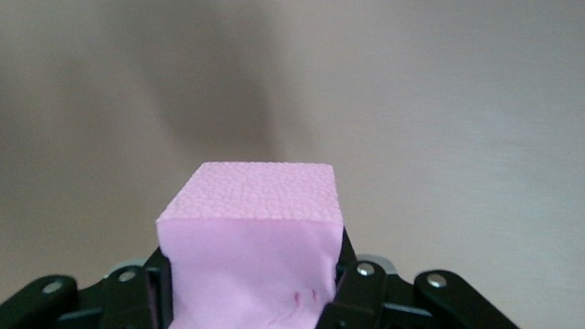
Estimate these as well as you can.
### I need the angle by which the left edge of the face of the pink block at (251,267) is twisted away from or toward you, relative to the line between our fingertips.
away by 3°

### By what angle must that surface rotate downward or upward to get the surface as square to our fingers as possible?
0°

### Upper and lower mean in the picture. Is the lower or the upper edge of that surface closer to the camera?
upper

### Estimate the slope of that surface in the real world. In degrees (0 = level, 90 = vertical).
9°

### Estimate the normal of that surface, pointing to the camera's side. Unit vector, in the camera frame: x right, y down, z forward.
(-0.02, 0.30, -0.95)

